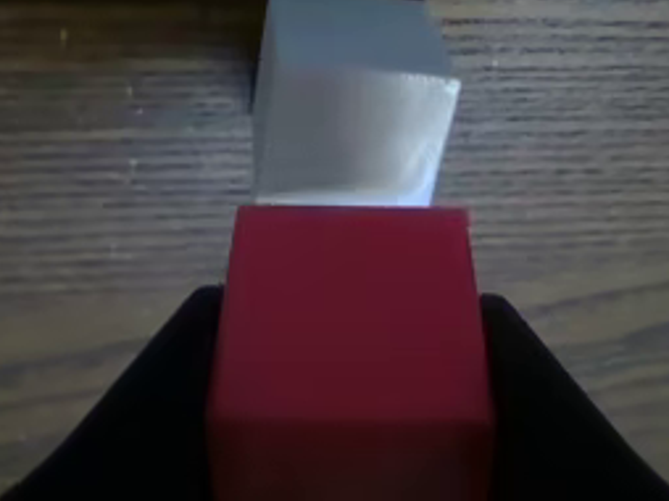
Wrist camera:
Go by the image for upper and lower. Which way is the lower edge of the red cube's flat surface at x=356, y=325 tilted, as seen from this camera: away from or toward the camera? Toward the camera
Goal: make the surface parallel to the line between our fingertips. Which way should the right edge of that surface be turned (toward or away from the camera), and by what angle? Turn it toward the camera by 5°
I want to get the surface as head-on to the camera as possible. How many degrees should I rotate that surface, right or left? Turn it left by 5°
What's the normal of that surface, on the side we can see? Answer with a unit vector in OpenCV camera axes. [0.06, -0.66, -0.75]
